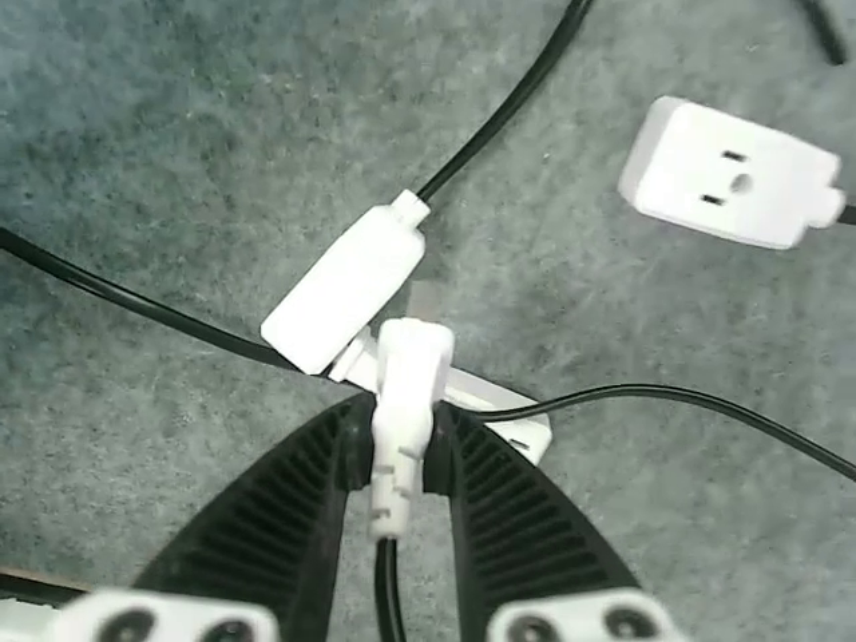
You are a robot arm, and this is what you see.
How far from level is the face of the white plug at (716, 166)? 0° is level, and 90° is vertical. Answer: 0°
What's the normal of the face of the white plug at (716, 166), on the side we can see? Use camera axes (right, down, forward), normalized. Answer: [-0.01, 0.40, -0.92]
